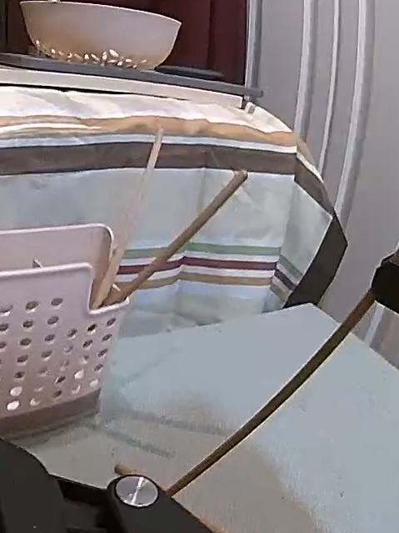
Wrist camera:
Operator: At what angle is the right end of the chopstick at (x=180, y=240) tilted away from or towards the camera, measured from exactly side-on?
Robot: 14 deg towards the camera
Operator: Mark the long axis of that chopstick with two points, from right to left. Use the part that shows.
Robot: (x=246, y=172) and (x=111, y=305)
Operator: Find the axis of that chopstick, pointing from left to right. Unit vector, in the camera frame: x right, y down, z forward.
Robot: x=0.73, y=-0.64, z=-0.24
